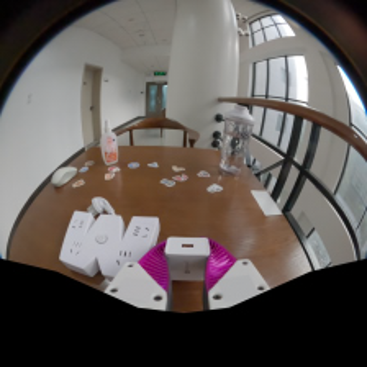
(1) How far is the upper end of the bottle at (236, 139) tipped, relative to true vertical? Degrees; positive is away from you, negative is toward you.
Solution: -1
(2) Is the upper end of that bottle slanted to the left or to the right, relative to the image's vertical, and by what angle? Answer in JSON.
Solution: {"direction": "right", "degrees": 10}
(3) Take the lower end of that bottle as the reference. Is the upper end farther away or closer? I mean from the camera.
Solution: closer
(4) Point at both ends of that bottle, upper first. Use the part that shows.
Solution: (241, 105) and (229, 173)
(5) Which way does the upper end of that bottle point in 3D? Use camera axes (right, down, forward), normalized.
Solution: (0.06, -0.84, -0.53)
